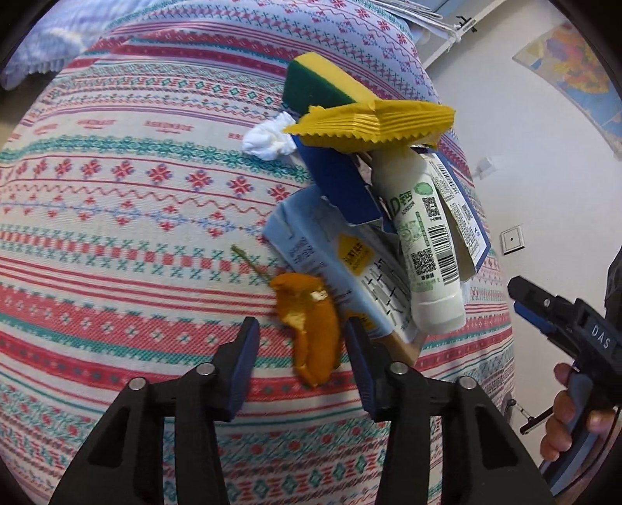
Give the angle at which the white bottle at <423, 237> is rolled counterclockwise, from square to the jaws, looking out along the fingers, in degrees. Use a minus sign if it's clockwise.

18

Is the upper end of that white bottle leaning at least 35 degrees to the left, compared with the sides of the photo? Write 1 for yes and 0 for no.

0

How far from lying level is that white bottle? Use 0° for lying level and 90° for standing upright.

11 degrees.

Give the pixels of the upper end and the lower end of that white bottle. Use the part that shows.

<390, 145> and <442, 334>

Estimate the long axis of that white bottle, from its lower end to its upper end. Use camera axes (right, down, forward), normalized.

(-0.29, -0.96, 0.00)

